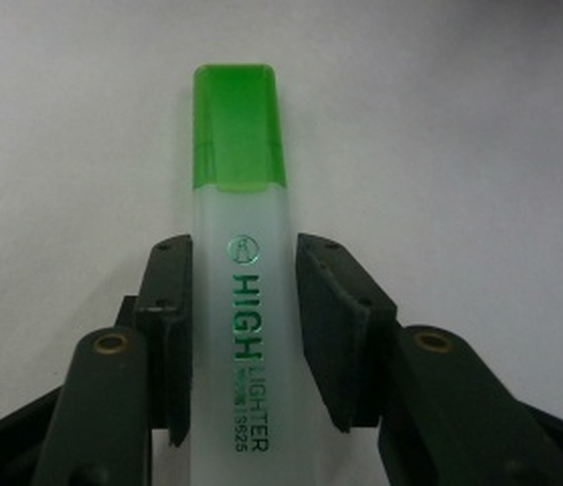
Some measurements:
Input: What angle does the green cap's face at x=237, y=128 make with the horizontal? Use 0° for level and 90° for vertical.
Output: 2 degrees
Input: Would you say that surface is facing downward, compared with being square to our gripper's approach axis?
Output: no
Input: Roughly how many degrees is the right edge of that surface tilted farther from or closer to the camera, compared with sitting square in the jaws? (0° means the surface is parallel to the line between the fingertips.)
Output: 2 degrees closer to the camera
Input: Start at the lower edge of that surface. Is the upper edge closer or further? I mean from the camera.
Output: further
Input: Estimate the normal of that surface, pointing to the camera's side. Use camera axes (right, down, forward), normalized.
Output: [0.12, -0.36, -0.92]
